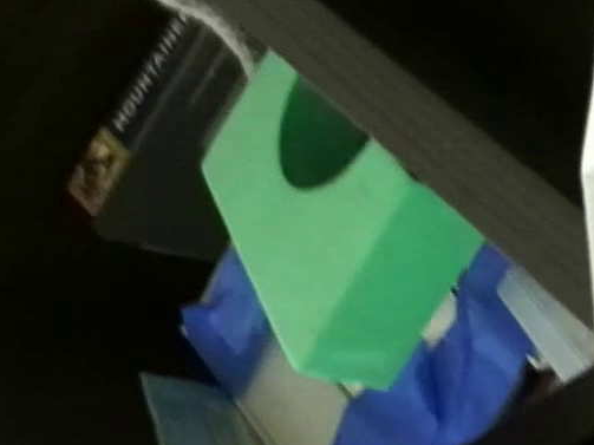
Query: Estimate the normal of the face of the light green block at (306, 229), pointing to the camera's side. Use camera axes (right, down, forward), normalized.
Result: (-0.84, -0.30, -0.45)
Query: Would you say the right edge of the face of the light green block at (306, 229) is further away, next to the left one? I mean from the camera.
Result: no
